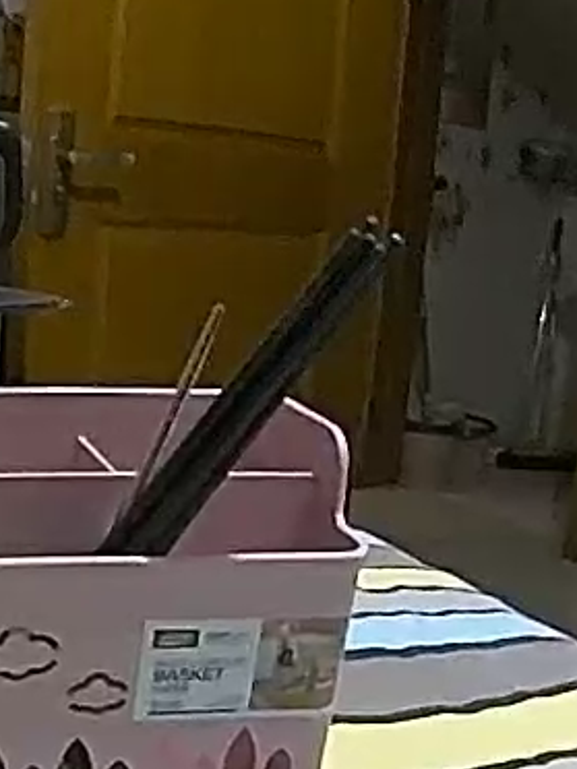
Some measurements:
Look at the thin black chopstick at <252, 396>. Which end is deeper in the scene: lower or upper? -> lower
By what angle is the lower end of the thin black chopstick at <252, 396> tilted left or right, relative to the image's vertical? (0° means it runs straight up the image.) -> left by 38 deg
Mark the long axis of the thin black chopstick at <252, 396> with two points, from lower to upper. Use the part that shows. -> <120, 568> and <383, 226>
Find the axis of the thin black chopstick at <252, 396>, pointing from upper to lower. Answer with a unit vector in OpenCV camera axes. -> [-0.60, 0.79, 0.13]
